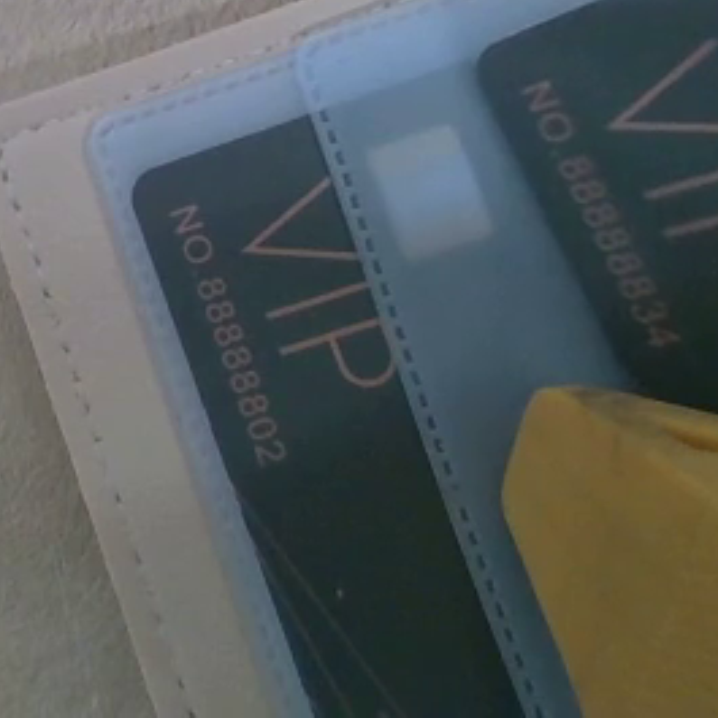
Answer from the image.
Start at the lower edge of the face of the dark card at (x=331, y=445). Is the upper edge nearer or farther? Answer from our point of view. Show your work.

Normal (right, down, forward): x=-0.03, y=0.25, z=-0.97
Result: nearer

